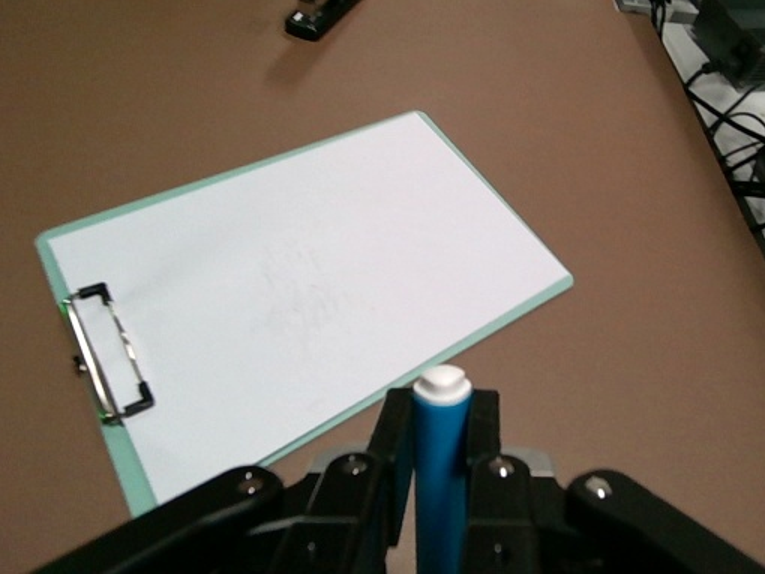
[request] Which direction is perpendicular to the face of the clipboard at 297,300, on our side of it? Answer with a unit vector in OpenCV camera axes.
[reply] [0.04, -0.56, -0.83]
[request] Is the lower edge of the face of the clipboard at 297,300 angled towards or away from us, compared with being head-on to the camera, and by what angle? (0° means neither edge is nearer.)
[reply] 33 degrees towards us.
